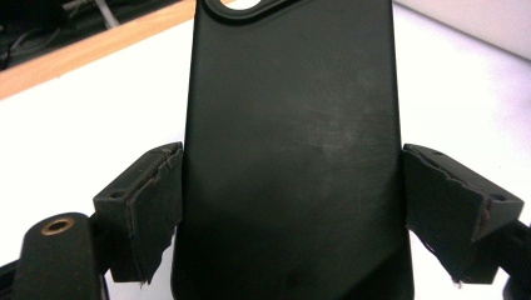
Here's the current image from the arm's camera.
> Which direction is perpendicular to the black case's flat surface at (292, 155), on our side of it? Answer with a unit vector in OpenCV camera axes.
[-0.08, -0.18, -0.98]
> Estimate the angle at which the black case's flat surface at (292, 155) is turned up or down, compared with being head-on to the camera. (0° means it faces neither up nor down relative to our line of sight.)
9° up
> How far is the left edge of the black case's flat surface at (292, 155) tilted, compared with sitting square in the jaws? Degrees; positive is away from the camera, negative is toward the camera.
5
